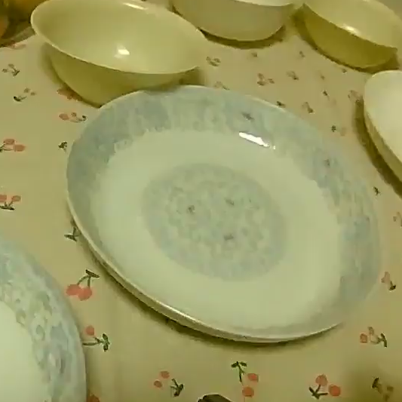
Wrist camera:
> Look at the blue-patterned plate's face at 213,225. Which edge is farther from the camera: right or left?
The right edge.
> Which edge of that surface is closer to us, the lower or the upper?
The lower edge.
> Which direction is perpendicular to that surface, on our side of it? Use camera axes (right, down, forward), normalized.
x=0.23, y=-0.67, z=-0.70
